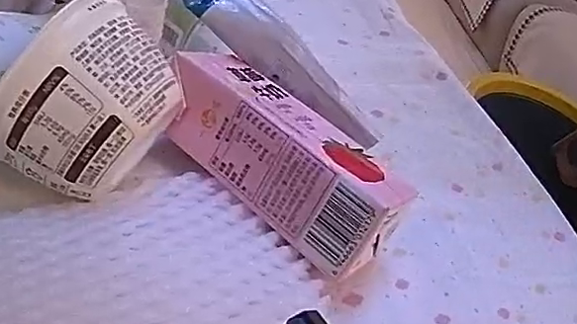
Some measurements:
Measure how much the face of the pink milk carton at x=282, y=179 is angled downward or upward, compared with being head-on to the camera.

Downward by 8 deg.

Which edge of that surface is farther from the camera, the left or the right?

The left edge.

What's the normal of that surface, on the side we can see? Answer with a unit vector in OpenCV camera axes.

x=-0.48, y=0.10, z=-0.87

